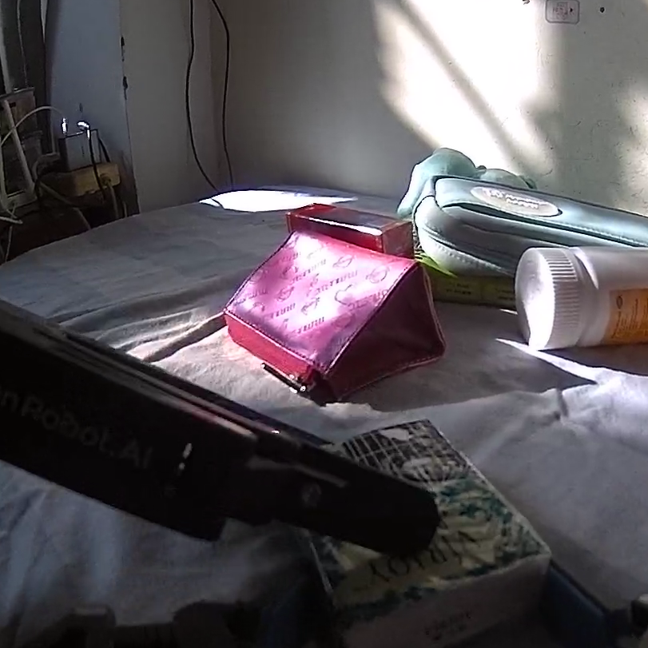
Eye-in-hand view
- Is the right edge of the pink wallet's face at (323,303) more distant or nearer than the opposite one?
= Nearer.
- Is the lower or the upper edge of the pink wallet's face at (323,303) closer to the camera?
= Lower.
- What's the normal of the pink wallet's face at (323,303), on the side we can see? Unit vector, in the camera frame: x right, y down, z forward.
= [-0.56, -0.57, -0.61]
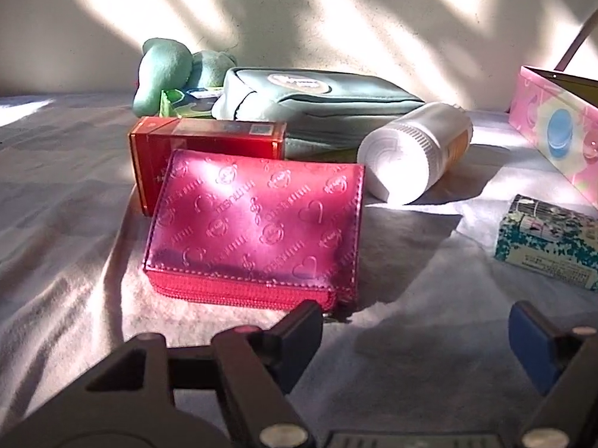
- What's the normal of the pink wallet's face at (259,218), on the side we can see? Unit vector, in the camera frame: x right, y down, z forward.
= [-0.05, -0.35, -0.94]
